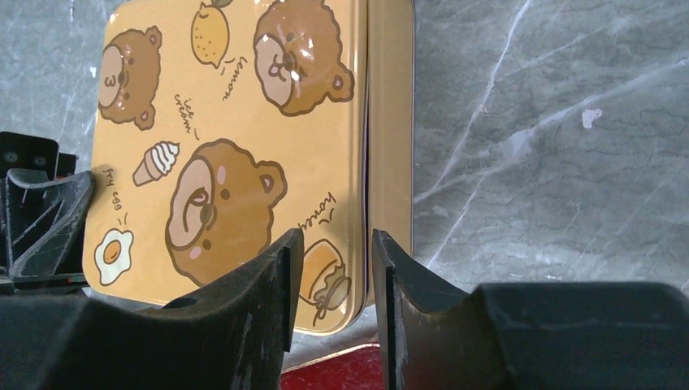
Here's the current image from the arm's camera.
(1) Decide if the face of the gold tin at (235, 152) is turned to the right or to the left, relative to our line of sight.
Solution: Left.
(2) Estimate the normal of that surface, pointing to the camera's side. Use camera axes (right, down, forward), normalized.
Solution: [-0.45, -0.05, -0.89]
